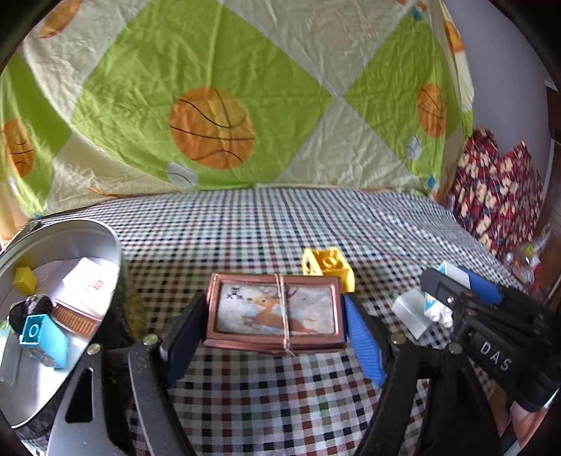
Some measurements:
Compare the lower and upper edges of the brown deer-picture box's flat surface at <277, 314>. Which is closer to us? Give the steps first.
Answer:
Normal (right, down, forward): (0.06, -0.64, -0.76)
Result: Lower.
